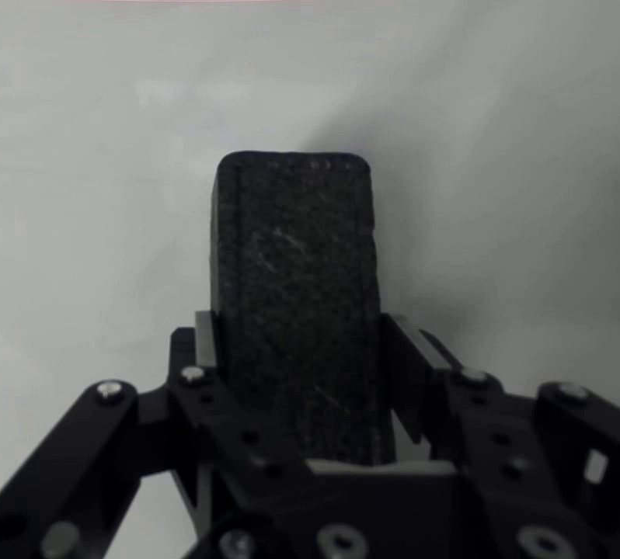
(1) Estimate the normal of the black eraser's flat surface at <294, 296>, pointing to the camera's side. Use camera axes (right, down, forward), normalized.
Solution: (0.25, -0.28, -0.93)
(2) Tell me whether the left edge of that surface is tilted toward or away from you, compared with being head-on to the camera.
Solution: toward me
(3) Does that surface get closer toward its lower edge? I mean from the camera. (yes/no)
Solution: yes
